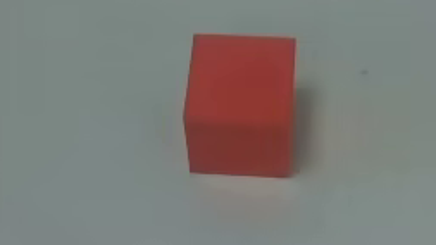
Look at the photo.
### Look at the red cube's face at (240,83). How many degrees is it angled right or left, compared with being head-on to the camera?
Left by 1°.

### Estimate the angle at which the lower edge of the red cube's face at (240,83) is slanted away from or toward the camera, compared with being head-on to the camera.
Toward by 34°.

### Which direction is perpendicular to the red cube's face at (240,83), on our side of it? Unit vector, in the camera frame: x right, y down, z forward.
(-0.03, -0.52, -0.85)

